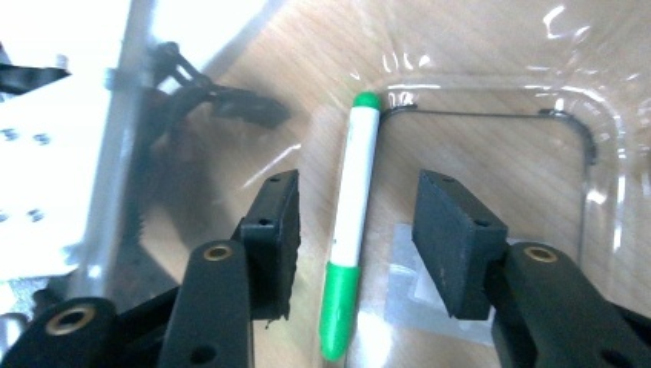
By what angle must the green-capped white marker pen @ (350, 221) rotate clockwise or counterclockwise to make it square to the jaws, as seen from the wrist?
Turn it 8 degrees counterclockwise.
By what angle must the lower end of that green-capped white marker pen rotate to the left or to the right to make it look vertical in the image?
Turn it 7 degrees to the right.
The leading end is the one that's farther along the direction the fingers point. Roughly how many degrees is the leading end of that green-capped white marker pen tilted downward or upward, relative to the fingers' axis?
69 degrees upward.
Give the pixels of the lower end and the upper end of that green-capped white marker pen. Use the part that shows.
(332, 360) and (367, 92)
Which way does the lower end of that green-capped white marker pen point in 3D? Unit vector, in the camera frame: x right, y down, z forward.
x=-0.13, y=0.99, z=-0.06
